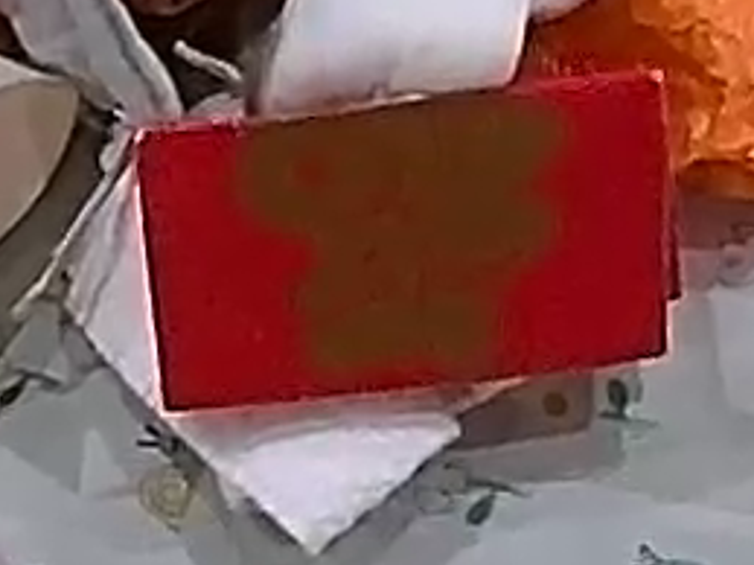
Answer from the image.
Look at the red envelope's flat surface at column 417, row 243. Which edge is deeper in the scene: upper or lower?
lower
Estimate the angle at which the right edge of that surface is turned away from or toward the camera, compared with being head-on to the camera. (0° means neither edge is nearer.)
away by 2 deg
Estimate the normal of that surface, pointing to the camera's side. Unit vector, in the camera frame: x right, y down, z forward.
(0.01, 0.38, -0.93)
